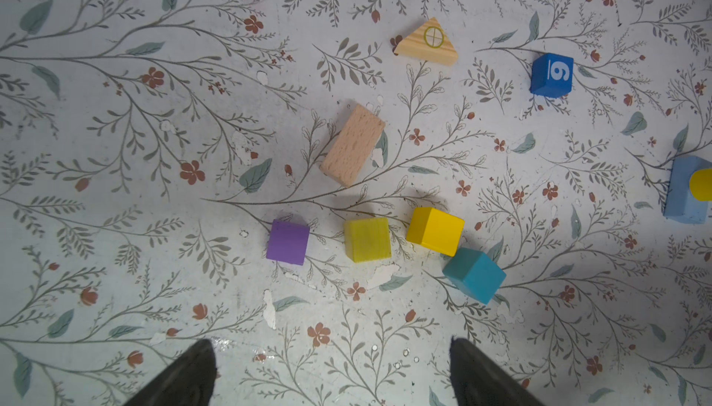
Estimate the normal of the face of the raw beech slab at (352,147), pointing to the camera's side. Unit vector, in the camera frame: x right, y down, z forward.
[0.22, -0.03, -0.97]

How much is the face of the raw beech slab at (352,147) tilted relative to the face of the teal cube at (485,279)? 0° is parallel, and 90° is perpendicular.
2°

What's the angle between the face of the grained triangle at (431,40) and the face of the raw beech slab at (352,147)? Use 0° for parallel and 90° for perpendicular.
2°

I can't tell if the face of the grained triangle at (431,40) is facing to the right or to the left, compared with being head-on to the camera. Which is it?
to the right

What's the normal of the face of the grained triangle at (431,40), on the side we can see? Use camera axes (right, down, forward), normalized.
[0.20, -0.02, -0.98]

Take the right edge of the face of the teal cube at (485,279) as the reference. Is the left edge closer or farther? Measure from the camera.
closer

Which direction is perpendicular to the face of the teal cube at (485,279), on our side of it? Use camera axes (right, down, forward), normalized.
[0.18, -0.03, -0.98]

